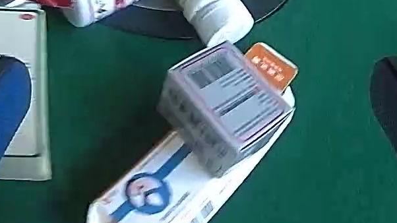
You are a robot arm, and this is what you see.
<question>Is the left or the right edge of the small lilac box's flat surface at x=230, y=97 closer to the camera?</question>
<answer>Left</answer>
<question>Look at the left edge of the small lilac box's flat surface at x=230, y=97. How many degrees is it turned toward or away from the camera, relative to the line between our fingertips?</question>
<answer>Toward by 10 degrees</answer>
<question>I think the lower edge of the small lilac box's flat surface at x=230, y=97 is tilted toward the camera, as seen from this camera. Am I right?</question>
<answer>Yes</answer>
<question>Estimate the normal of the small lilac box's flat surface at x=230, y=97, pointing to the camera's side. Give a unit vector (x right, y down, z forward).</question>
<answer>[0.17, -0.39, -0.90]</answer>
